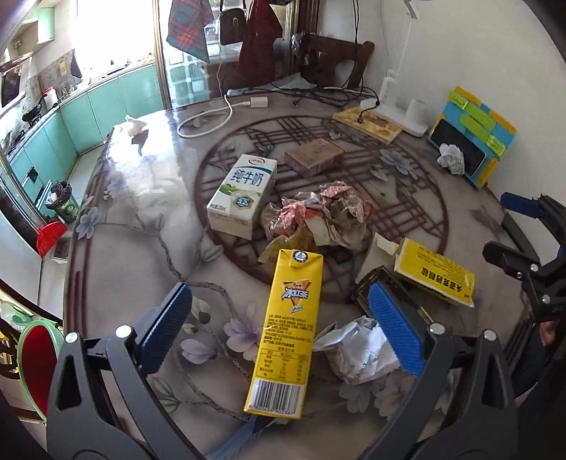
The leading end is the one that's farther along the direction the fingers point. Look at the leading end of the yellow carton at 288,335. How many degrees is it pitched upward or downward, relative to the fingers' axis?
upward by 35 degrees
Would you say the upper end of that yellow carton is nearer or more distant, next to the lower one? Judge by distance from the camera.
more distant
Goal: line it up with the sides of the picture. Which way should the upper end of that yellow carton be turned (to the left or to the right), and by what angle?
turn it to the left by 10 degrees
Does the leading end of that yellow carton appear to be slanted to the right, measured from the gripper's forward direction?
yes
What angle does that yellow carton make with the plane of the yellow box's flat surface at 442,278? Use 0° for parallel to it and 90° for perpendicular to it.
12 degrees
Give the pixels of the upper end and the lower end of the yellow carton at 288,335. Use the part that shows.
302,250 and 272,417
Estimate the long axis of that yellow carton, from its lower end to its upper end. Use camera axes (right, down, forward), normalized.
x=0.17, y=-0.78, z=0.60
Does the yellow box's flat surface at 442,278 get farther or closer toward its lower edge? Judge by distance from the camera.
closer
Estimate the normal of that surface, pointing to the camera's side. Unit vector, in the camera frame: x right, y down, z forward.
x=-0.08, y=-0.44, z=-0.89
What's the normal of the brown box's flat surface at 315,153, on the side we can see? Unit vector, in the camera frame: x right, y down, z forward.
x=0.04, y=-0.59, z=-0.81
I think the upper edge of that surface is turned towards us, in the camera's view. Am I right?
no
